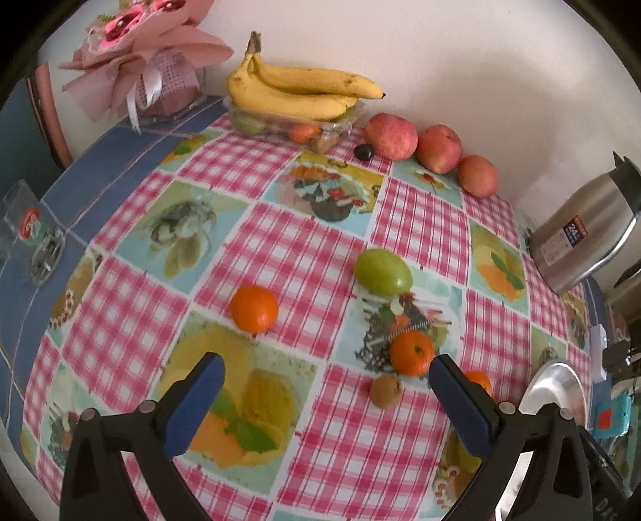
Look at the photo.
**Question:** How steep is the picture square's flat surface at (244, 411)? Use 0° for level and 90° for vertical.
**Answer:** 1°

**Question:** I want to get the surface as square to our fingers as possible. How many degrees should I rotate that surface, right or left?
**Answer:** Turn it 13° left

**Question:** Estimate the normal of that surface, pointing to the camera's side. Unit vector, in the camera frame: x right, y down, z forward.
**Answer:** (0.16, -0.52, -0.84)

